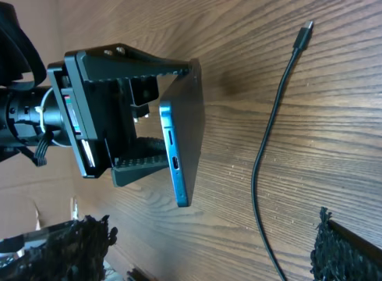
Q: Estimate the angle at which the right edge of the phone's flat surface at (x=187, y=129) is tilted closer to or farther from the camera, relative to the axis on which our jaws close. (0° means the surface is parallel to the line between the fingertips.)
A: 83 degrees farther.
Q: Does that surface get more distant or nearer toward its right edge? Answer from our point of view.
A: More distant.
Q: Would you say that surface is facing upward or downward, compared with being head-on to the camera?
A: Up.
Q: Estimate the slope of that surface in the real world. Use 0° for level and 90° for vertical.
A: 51 degrees.
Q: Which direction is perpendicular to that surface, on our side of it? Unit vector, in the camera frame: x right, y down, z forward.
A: x=0.98, y=-0.07, z=-0.19
